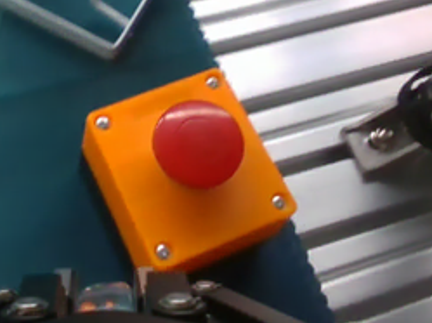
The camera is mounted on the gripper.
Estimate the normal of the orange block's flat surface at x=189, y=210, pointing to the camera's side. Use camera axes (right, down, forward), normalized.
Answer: (0.20, -0.38, -0.90)
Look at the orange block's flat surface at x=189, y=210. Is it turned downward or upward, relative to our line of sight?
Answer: upward
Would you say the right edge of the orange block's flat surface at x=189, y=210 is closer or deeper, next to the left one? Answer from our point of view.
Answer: deeper
